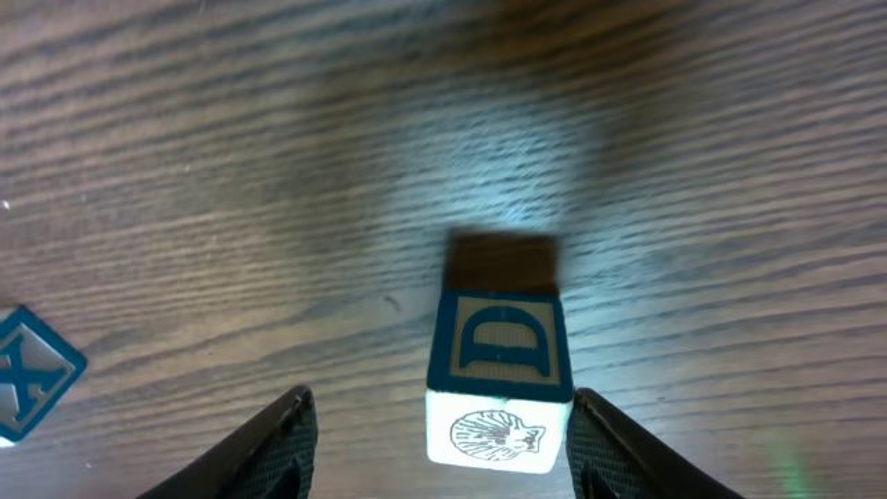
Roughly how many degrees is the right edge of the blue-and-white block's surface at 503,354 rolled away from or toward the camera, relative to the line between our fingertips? toward by 3 degrees
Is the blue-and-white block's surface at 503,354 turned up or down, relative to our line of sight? up
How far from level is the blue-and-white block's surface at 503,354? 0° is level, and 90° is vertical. 87 degrees
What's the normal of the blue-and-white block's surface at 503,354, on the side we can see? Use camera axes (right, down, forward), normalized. [-0.04, -0.74, -0.67]
